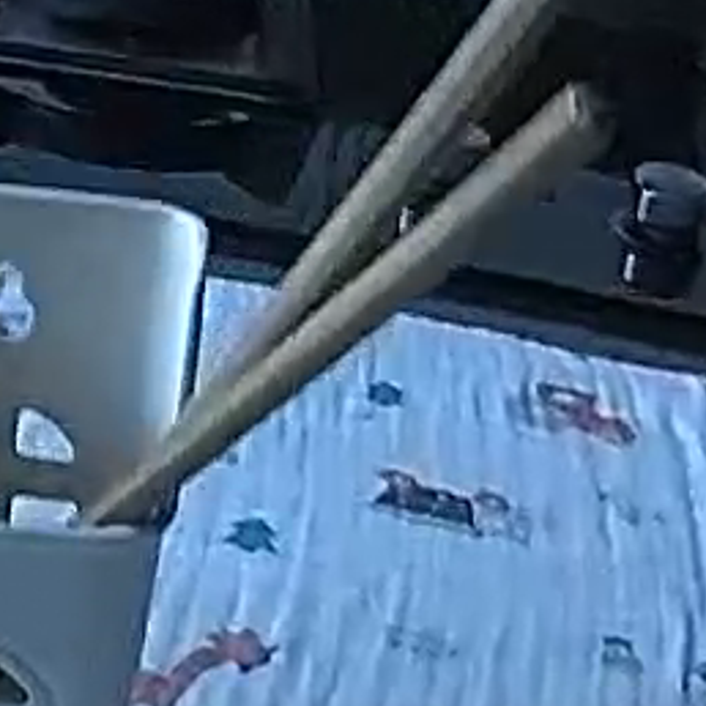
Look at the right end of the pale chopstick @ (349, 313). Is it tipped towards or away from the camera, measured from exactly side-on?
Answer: towards the camera
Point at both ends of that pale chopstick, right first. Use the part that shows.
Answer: (599, 97) and (91, 525)
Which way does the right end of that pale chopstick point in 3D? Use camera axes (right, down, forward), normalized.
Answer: [0.59, -0.46, -0.66]
